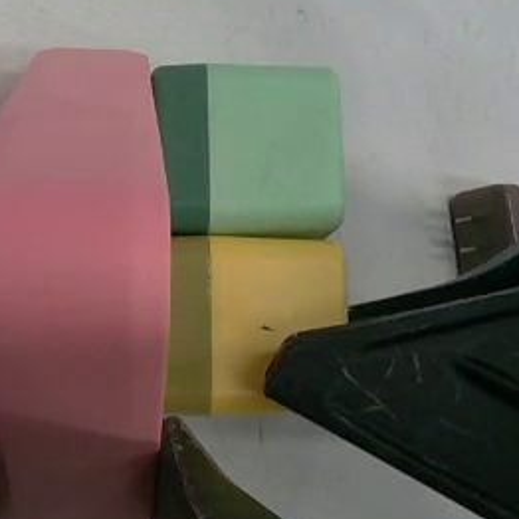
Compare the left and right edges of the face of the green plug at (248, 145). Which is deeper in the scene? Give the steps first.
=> Normal (right, down, forward): [0.25, -0.20, -0.95]
Result: Right.
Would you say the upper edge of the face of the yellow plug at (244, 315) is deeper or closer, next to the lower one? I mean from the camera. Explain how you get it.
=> Normal (right, down, forward): [0.28, -0.20, -0.94]
Result: Deeper.
